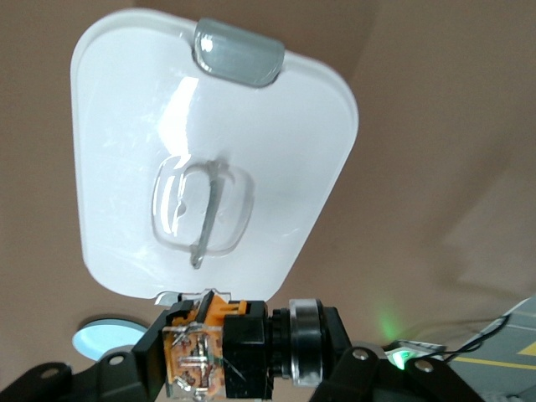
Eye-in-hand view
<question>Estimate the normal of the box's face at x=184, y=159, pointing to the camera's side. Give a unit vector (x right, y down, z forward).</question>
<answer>[0.04, 0.63, -0.78]</answer>
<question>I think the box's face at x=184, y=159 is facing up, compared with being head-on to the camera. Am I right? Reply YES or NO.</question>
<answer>NO</answer>
